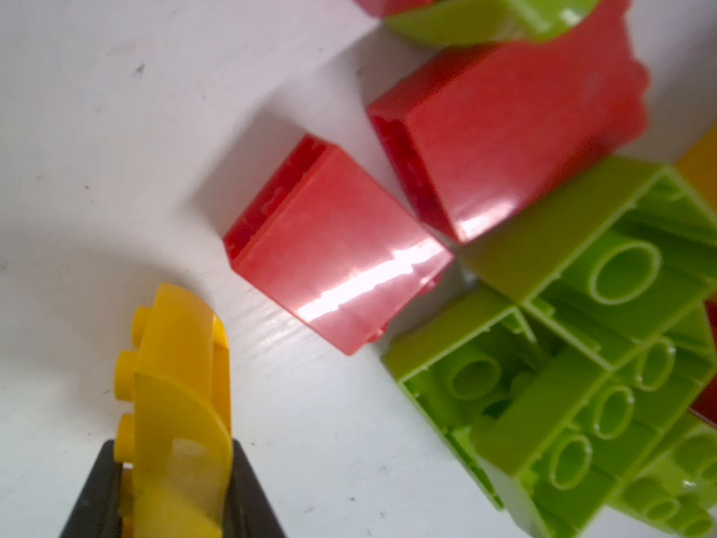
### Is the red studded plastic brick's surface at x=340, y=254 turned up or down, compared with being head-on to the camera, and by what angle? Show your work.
Normal (right, down, forward): (0.40, 0.44, -0.80)
Result: 27° down

